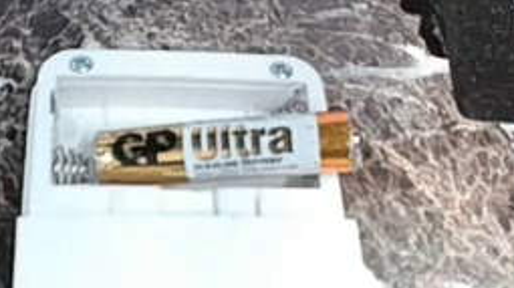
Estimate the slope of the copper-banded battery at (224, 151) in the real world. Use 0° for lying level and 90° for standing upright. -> 15 deg
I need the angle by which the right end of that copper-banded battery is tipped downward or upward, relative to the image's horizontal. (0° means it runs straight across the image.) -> up by 5 deg
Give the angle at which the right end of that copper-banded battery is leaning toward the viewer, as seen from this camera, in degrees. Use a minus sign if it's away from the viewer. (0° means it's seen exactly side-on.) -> 5
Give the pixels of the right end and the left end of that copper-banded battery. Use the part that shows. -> (354, 141) and (94, 164)
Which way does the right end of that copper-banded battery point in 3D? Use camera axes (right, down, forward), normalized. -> (1.00, -0.09, -0.03)
